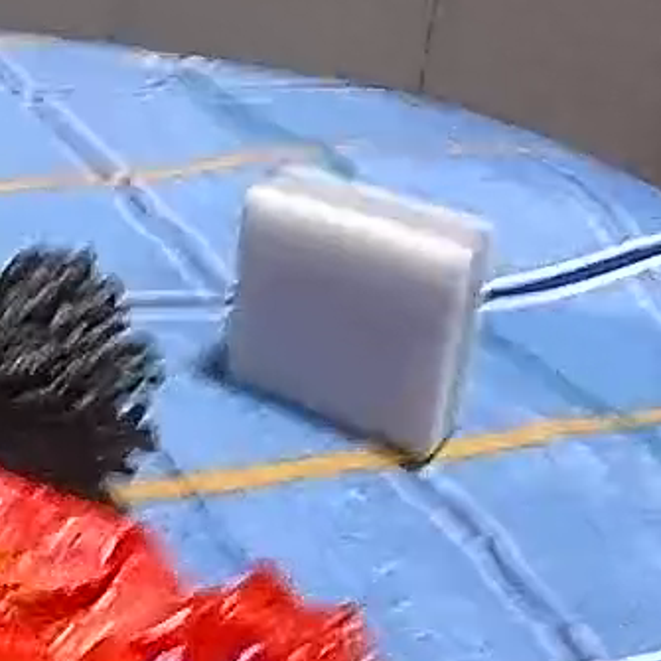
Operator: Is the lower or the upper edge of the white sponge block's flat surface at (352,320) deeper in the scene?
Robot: Lower
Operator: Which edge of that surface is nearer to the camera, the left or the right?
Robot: Right
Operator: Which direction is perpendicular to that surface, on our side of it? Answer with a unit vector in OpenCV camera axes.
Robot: x=-0.34, y=0.29, z=-0.90
